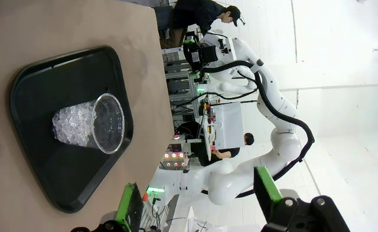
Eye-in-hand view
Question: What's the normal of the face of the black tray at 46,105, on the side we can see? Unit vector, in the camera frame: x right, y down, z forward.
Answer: x=0.98, y=-0.04, z=-0.21

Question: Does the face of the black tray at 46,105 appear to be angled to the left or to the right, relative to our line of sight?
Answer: To the right

